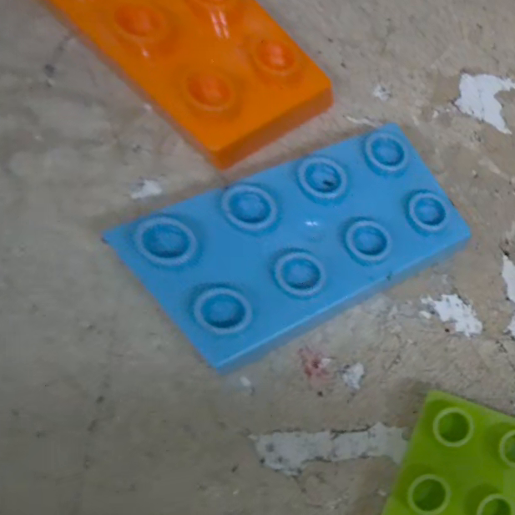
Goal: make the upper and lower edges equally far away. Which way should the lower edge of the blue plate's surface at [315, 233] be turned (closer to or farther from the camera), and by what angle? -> Turn it 22 degrees farther from the camera
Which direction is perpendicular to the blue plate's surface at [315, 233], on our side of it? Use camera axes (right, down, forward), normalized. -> (-0.10, -0.35, -0.93)
